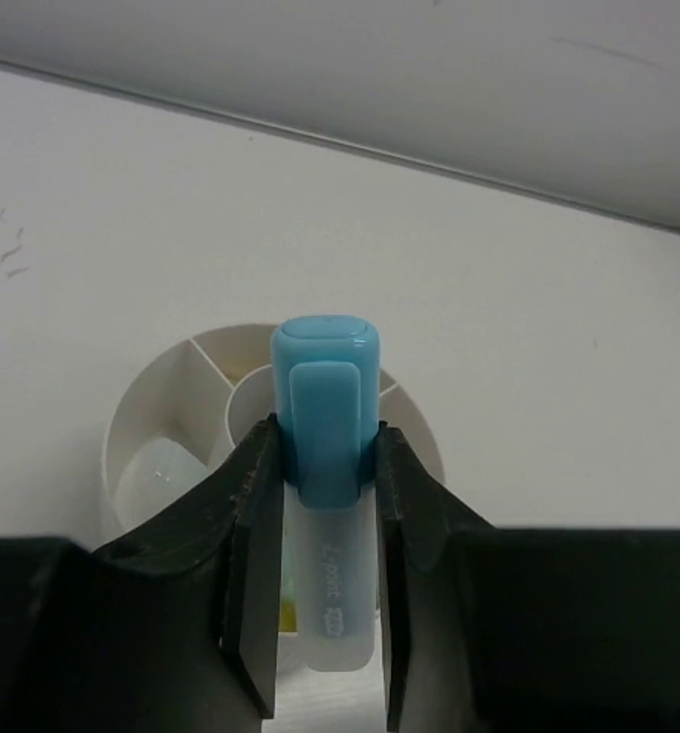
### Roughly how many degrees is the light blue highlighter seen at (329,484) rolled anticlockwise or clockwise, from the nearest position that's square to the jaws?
0 deg

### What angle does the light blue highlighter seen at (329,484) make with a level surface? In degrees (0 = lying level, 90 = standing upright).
62 deg

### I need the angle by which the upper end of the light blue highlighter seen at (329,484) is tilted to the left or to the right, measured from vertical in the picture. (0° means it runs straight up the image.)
Left by 3 deg

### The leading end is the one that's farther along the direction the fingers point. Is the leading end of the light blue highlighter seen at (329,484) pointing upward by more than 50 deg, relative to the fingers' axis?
Yes

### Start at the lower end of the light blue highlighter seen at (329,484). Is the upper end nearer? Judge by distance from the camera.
Yes

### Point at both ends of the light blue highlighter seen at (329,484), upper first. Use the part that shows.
(321,316) and (339,670)

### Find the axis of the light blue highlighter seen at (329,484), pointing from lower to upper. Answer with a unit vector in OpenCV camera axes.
x=-0.03, y=-0.87, z=-0.50

